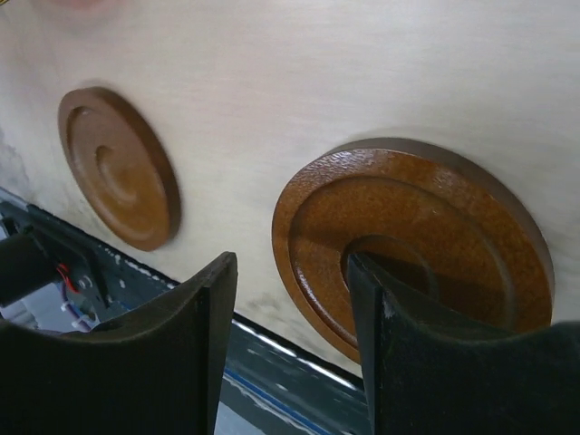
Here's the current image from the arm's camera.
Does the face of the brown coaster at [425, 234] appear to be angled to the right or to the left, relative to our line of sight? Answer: to the left
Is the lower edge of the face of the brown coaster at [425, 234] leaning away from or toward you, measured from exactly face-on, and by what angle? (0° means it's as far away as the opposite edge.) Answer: away from me by 29°
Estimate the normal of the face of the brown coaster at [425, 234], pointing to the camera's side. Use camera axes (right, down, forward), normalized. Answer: (-0.58, 0.43, -0.70)
